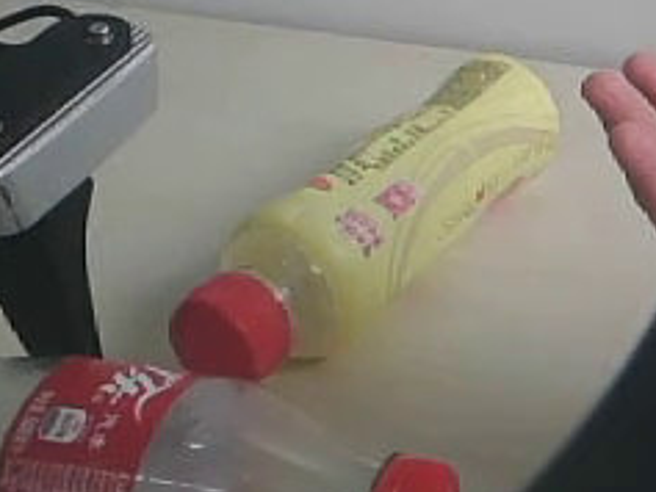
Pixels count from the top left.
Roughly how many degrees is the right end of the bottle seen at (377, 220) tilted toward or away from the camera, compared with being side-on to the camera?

41° away from the camera

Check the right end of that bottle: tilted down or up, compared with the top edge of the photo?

up

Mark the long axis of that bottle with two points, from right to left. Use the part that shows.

(545, 86) and (188, 370)

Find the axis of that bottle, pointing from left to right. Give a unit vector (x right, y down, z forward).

(0.62, -0.49, 0.62)

